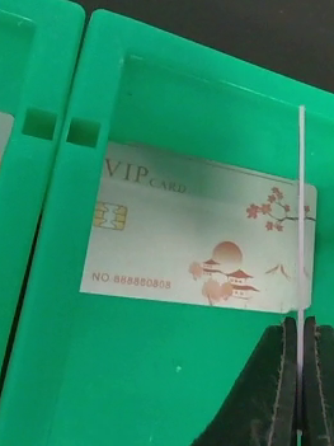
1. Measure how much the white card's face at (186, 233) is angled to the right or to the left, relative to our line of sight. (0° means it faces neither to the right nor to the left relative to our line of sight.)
To the right by 18 degrees.
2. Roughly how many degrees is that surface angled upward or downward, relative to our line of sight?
Upward by 8 degrees.
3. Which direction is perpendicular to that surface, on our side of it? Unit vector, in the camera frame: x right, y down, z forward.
[0.27, -0.15, -0.95]
